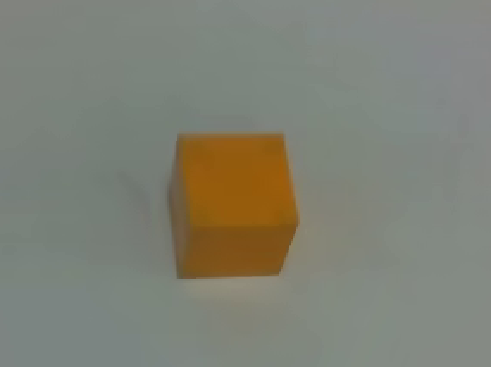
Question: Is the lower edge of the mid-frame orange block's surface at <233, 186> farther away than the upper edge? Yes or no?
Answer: No.

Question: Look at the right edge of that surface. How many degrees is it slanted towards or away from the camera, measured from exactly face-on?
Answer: 7° away from the camera.

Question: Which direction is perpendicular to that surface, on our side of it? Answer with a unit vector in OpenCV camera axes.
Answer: x=0.11, y=-0.62, z=-0.78

